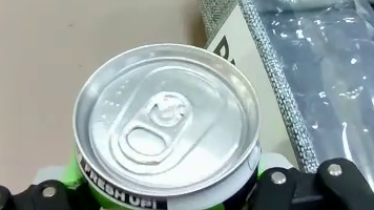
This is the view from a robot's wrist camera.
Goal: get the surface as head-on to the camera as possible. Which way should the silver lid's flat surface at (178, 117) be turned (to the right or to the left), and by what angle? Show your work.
Normal (right, down, forward): [0.02, -0.51, -0.86]
Result: 0 degrees

